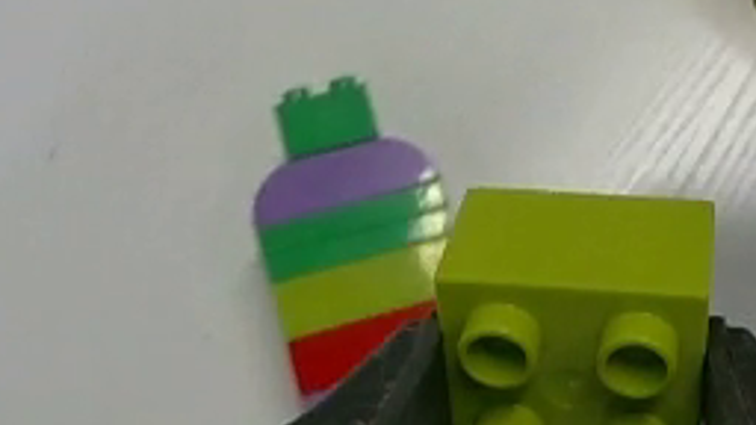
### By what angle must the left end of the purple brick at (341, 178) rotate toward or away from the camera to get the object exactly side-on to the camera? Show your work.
Ends: left (249, 203); right (430, 153)
Axis, right to left (right, down, forward): [-0.96, 0.27, 0.06]
Result: Turn it 4° toward the camera.

